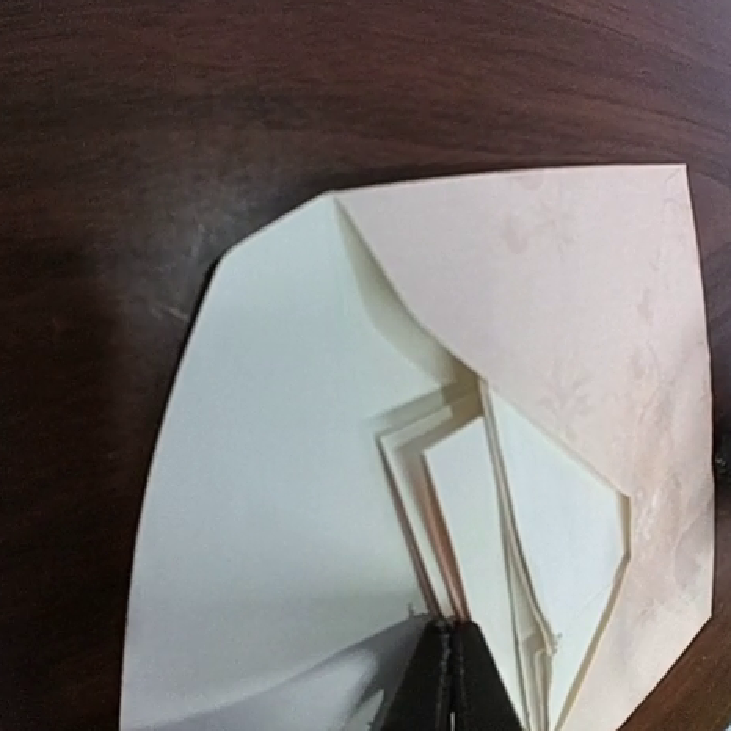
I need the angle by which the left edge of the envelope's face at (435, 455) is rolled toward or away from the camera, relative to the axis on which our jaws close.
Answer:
Toward the camera by 36°.
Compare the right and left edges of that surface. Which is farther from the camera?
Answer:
The right edge.
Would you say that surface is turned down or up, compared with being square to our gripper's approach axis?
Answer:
Up.
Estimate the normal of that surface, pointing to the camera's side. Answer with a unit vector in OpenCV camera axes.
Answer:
x=0.45, y=0.05, z=-0.89
